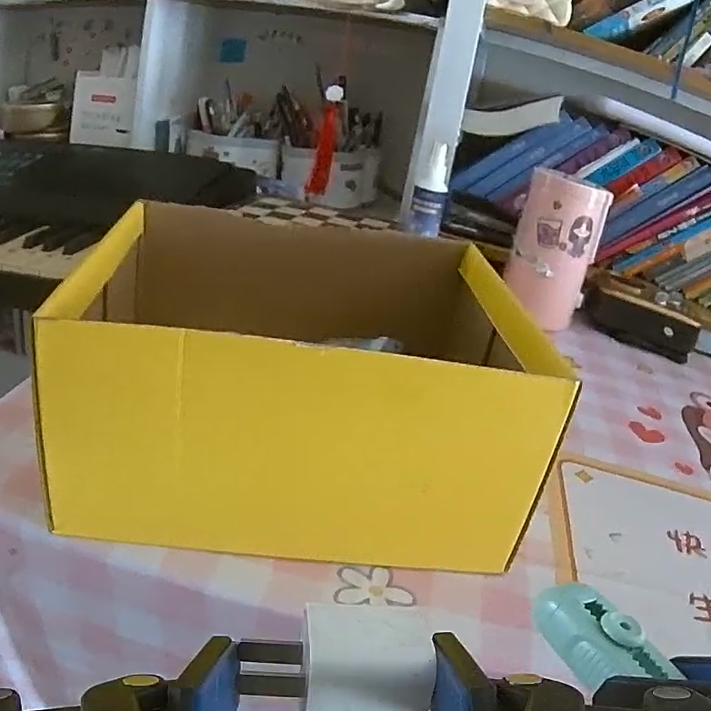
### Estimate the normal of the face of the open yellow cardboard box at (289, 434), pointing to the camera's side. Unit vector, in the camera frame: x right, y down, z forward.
[0.08, 0.45, -0.89]

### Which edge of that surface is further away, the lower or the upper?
The lower edge.

